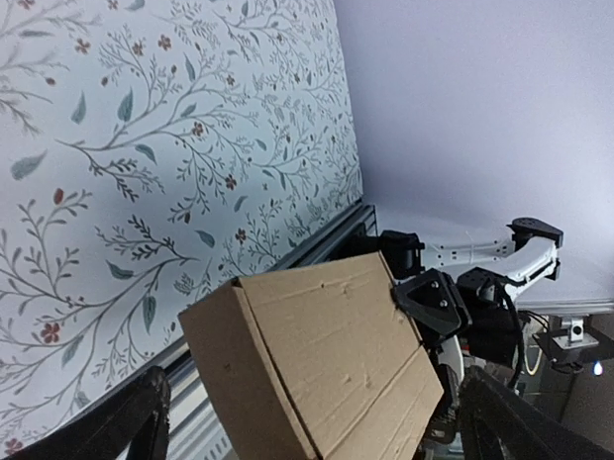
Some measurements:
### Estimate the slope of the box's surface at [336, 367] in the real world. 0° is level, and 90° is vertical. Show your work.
Normal (right, down, forward): x=0.74, y=-0.49, z=-0.47
Up: x=0.89, y=-0.02, z=-0.46
Result: 28 deg

